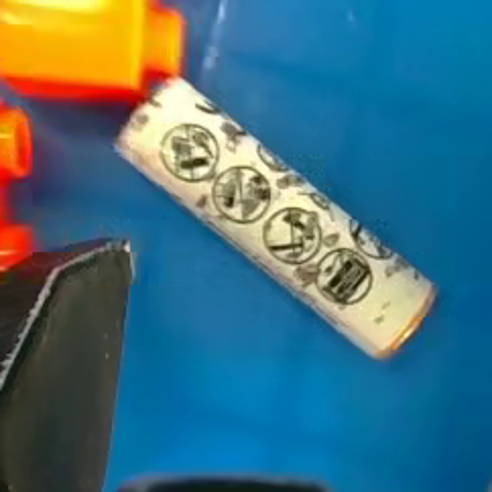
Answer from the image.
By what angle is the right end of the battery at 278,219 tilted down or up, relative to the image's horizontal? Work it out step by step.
Ends: right 416,329; left 138,107
Result: 39° down.
